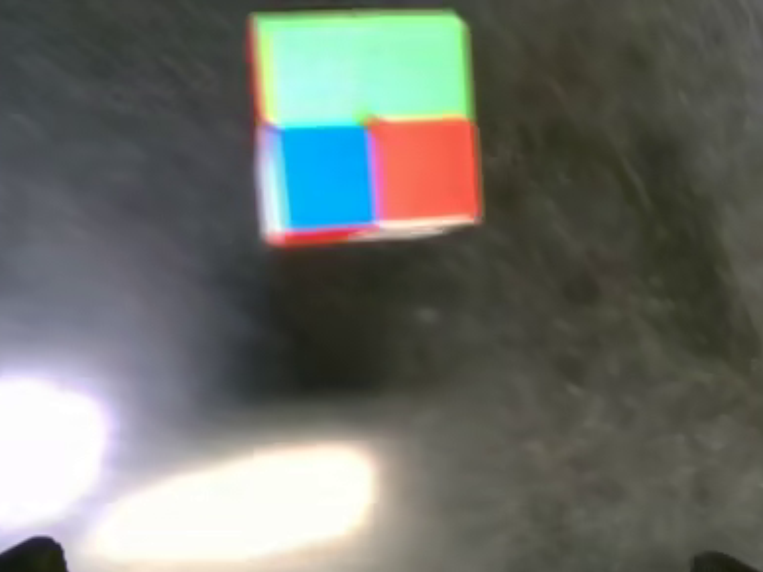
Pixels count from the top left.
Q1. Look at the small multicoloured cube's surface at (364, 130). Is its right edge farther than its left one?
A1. yes

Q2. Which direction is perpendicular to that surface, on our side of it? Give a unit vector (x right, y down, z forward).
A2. (0.18, -0.01, -0.98)

